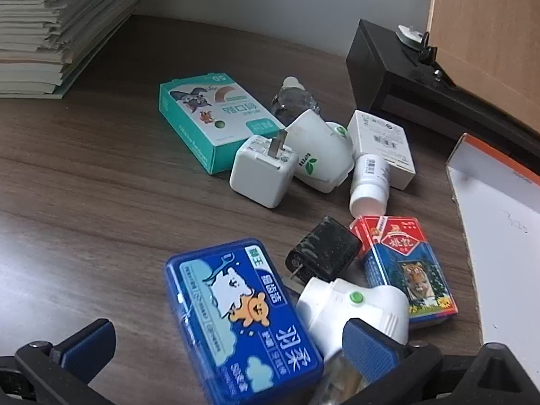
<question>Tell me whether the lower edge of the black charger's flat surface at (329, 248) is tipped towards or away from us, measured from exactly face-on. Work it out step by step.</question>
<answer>Normal (right, down, forward): x=0.23, y=-0.68, z=-0.69
Result: Towards.</answer>
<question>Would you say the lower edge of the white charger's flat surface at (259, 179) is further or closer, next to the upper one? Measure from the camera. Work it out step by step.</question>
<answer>Normal (right, down, forward): x=-0.39, y=0.57, z=-0.72
Result: Further.</answer>
